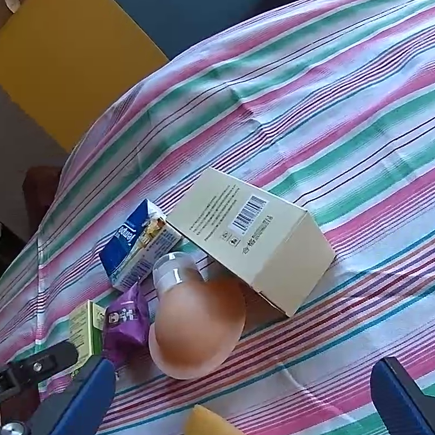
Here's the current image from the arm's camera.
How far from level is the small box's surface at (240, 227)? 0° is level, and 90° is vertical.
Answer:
1 deg
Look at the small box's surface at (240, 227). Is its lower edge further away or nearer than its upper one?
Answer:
nearer
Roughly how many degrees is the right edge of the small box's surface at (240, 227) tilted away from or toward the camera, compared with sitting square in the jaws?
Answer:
31 deg toward
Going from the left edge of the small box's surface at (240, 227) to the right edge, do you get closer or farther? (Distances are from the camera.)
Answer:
closer
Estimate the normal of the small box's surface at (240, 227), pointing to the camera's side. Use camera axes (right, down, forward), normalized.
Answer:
x=-0.56, y=-0.51, z=-0.65
